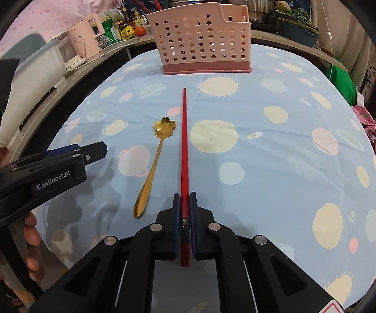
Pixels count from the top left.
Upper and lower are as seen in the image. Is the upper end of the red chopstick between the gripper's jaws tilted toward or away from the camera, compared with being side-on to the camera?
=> Away
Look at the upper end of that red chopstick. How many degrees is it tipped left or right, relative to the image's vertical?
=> 0°
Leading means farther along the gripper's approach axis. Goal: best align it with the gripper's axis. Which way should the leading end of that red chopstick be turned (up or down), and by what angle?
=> Turn it down by 40°
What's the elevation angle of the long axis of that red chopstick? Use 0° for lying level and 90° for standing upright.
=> 2°
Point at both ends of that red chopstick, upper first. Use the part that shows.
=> [184, 88] and [185, 266]
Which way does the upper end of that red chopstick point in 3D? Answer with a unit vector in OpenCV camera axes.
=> x=-0.02, y=-0.80, z=0.60
